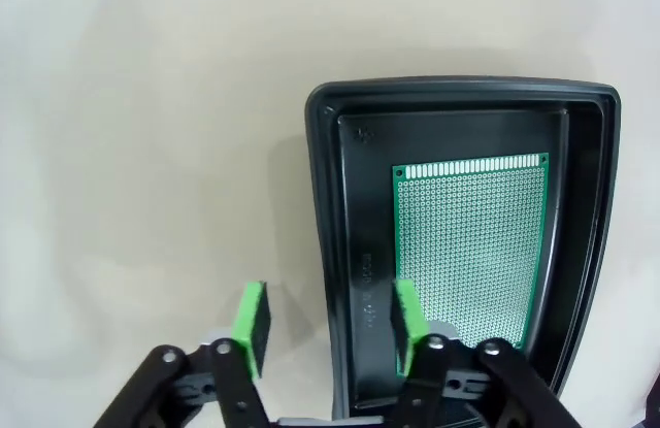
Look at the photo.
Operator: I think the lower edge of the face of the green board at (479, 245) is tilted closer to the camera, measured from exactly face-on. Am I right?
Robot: no
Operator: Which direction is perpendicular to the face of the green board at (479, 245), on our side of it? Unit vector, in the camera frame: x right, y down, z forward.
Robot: (0.06, 0.34, -0.94)
